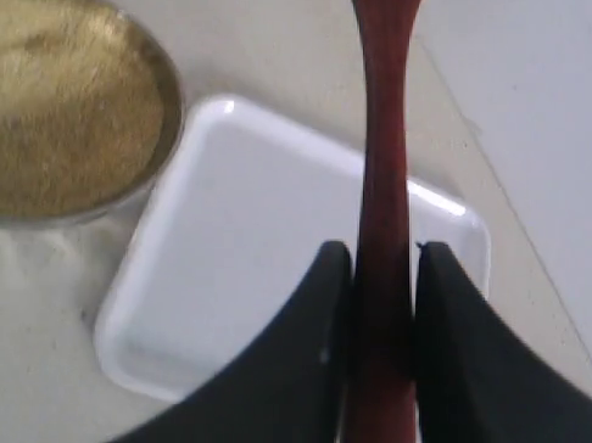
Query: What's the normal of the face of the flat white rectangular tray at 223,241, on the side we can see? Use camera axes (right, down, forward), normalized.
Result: x=0.42, y=-0.28, z=-0.87
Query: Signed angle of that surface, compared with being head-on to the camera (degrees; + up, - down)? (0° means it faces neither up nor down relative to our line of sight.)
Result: 15
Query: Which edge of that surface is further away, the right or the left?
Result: Right
